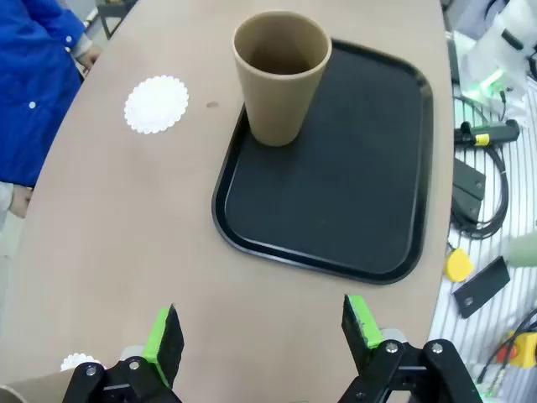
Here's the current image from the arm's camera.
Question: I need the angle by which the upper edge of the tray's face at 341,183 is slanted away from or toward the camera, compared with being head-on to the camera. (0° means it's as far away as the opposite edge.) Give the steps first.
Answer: Normal (right, down, forward): x=0.03, y=-0.25, z=-0.97
Result: Away by 18°

